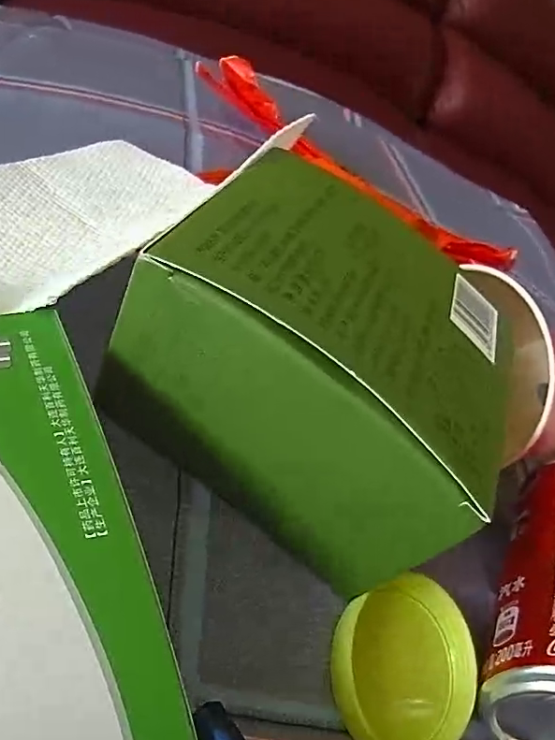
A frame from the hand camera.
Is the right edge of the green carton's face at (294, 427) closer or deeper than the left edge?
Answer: Closer.
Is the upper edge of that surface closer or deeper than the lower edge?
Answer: Closer.
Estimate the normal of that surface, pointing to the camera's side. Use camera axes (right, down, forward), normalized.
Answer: x=-0.35, y=0.55, z=-0.76
